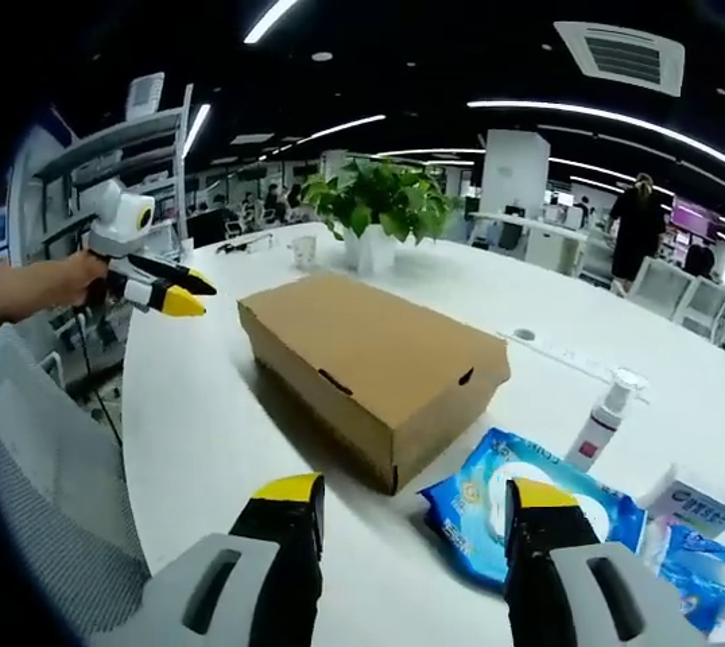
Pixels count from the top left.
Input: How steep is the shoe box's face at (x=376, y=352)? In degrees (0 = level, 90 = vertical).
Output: 1°
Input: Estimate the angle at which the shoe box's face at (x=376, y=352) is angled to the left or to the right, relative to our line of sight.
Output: Left by 2°
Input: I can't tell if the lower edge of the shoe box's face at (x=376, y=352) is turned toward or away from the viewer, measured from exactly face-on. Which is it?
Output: Toward
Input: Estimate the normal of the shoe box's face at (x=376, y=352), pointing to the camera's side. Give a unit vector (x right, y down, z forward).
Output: (-0.04, -0.88, -0.47)
